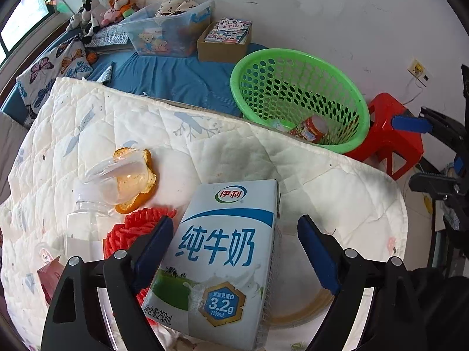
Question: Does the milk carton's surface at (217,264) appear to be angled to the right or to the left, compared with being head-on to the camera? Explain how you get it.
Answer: Normal (right, down, forward): (-0.26, -0.72, -0.64)
Result: left

